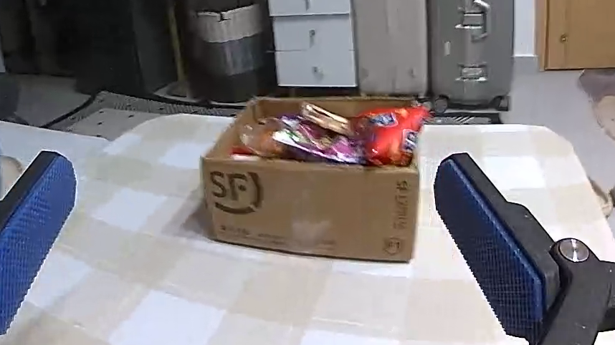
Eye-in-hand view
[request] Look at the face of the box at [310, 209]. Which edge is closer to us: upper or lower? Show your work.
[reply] Normal (right, down, forward): [-0.25, 0.51, -0.82]
Result: Upper.
